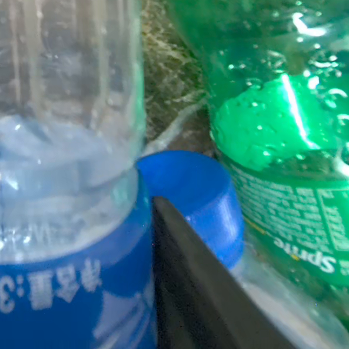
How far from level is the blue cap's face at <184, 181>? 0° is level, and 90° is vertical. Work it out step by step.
Normal (right, down, forward): (0.06, -0.68, -0.73)
Up: (0.65, 0.30, -0.70)
Result: 69 degrees
